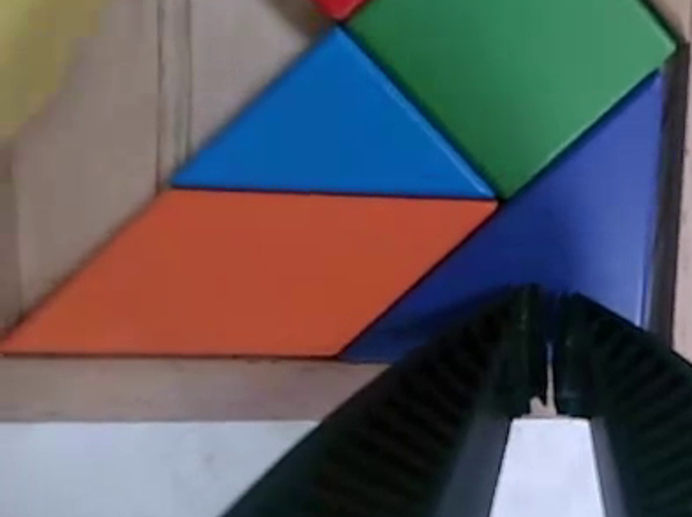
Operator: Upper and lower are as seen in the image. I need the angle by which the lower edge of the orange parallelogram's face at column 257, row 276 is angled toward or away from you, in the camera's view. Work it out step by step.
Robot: Normal (right, down, forward): [-0.16, 0.29, -0.94]
Result: 18° away from me
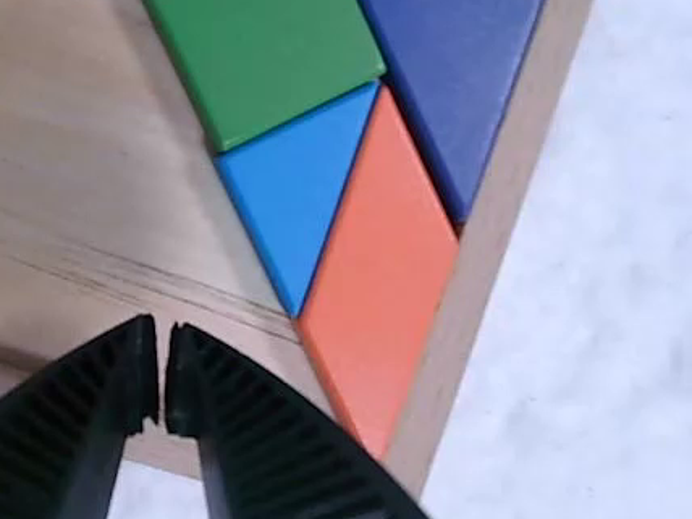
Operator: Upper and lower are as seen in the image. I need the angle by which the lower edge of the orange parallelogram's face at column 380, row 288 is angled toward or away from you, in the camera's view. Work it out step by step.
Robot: Normal (right, down, forward): [0.31, 0.12, -0.94]
Result: 10° away from me
